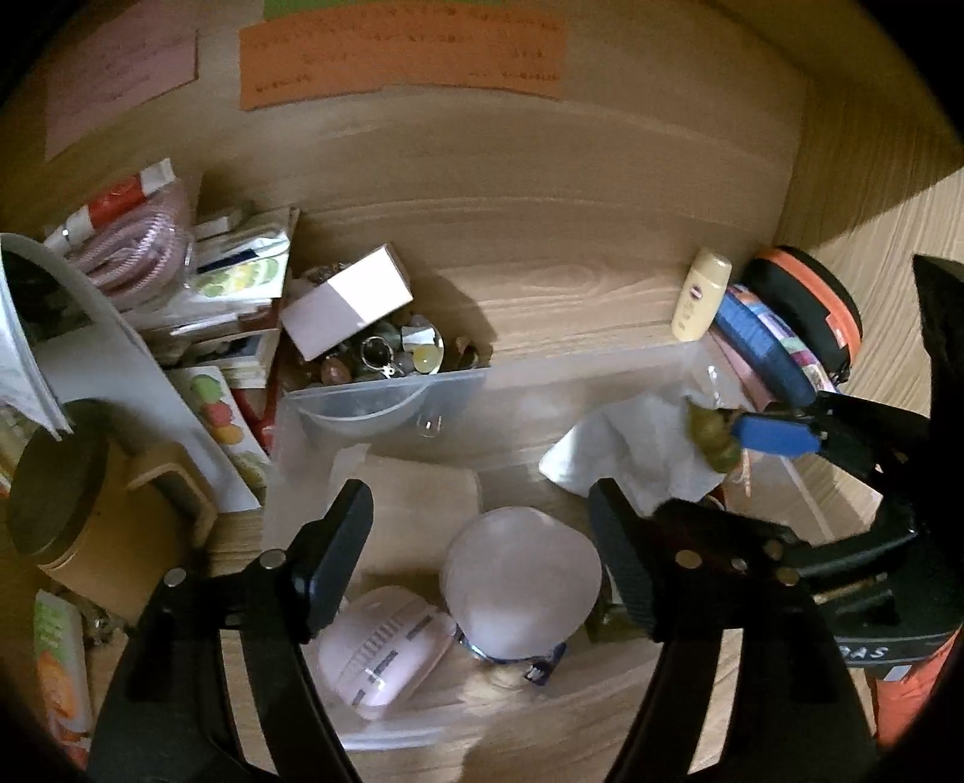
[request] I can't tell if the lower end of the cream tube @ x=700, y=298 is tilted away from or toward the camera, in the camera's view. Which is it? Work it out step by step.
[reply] Ends: lower x=682, y=343; upper x=715, y=252
Axis, upper to lower (right, down, forward): (-0.04, 0.73, 0.69)
Result: away
